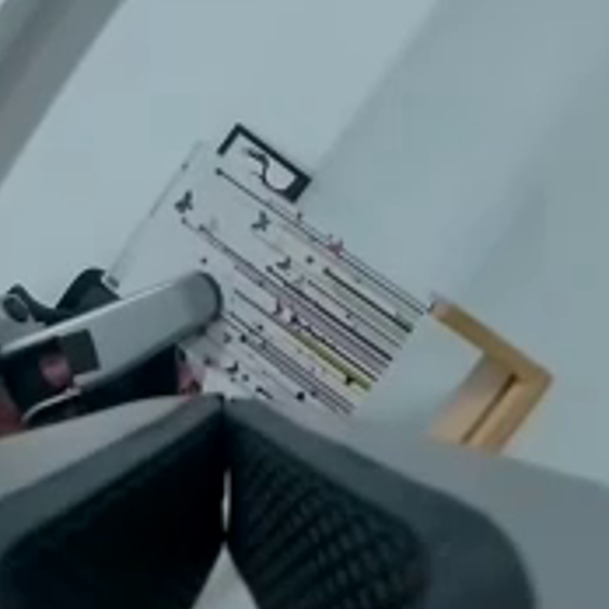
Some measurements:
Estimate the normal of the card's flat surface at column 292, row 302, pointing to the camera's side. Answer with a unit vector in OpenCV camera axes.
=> x=-0.04, y=0.12, z=-0.99
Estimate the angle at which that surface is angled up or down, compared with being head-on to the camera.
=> down by 7 degrees
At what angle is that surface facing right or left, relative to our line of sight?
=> left by 4 degrees
